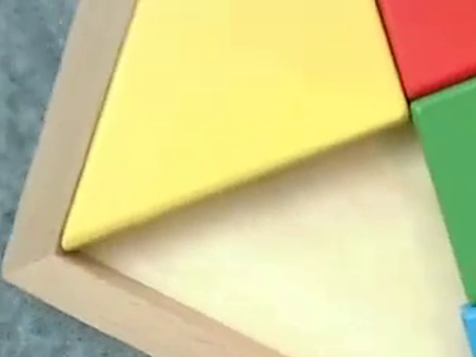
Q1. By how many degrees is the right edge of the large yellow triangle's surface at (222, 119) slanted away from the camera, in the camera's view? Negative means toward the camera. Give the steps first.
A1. Normal (right, down, forward): x=-0.34, y=0.02, z=-0.94
Result: -21

